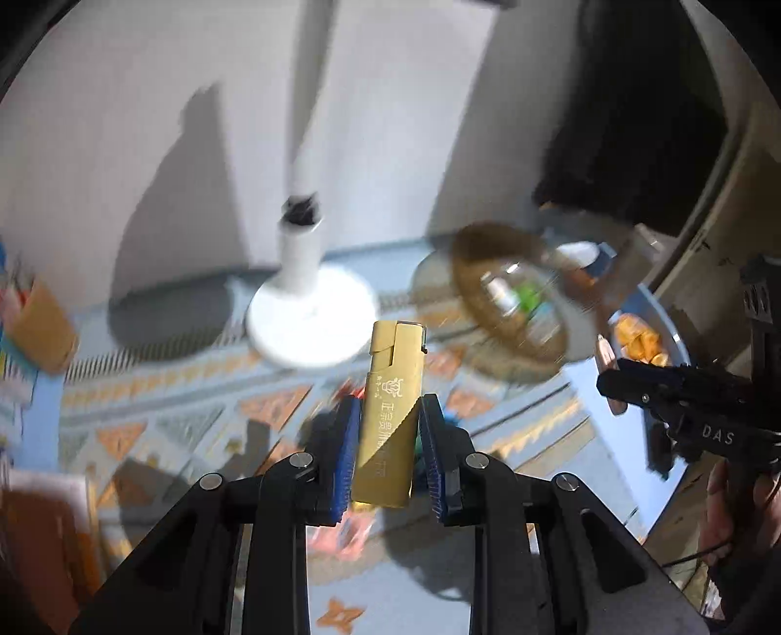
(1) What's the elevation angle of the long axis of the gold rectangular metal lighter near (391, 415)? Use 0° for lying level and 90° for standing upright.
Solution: 17 deg
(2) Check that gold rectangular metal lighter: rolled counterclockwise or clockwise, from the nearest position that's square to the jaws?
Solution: Clockwise
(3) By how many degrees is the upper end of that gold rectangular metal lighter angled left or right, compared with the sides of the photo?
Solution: 7 deg right
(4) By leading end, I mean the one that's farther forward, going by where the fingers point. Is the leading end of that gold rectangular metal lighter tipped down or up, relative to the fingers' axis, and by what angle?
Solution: 53 deg up
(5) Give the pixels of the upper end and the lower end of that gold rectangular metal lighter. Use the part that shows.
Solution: (403, 321) and (379, 509)
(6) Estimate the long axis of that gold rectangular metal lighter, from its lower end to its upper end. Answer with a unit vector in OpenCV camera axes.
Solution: x=0.12, y=-0.91, z=0.40
